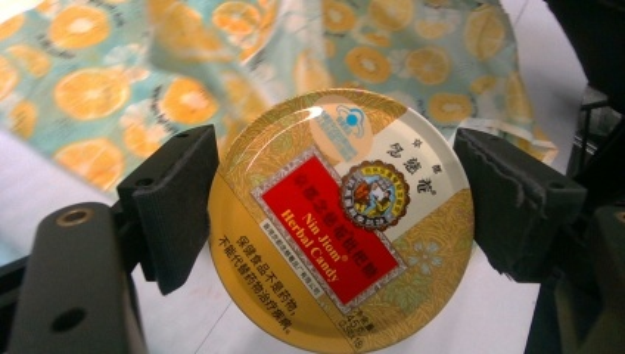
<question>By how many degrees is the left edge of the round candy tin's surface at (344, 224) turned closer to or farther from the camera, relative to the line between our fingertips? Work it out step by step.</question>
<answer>Normal (right, down, forward): x=-0.03, y=0.03, z=-1.00
Line between the fingertips: x=1.00, y=0.00, z=0.00
Result: 2 degrees farther</answer>
